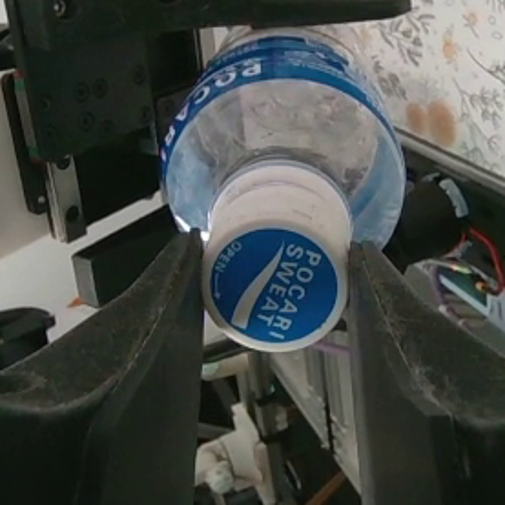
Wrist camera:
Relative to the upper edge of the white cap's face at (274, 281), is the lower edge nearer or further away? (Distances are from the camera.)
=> Further away.
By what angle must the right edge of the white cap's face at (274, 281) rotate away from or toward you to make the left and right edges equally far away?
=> Turn it away from me by 1 degree.
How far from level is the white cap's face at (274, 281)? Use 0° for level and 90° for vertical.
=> 68 degrees.
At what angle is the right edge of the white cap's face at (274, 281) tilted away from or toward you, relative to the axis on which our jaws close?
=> Away by 1 degree.
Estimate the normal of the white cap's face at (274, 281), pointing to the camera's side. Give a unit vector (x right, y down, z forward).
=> x=-0.04, y=0.46, z=-0.89
